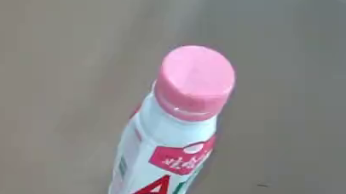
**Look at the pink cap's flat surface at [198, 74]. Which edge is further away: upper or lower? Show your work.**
Normal (right, down, forward): [0.22, -0.57, -0.79]
Result: the upper edge

